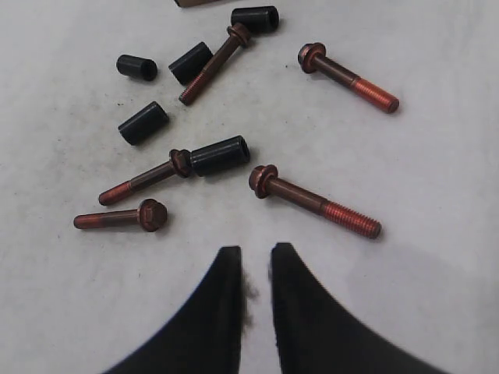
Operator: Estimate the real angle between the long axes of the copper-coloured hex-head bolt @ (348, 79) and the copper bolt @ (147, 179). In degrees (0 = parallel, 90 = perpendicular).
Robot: 64°
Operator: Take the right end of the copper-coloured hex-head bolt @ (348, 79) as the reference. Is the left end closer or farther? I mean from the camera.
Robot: farther
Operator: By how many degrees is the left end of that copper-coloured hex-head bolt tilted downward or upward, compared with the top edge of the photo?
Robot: up by 33°
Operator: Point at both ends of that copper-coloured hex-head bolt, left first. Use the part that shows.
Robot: (301, 49) and (396, 109)
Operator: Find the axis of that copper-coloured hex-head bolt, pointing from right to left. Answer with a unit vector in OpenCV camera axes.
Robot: [-0.58, -0.62, 0.53]
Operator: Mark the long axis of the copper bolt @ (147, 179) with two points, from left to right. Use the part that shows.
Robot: (99, 202) and (192, 157)
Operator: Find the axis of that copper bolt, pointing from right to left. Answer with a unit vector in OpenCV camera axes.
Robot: [-0.86, 0.38, 0.33]
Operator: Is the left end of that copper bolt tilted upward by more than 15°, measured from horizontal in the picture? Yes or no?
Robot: no
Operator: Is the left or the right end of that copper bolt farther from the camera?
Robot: left
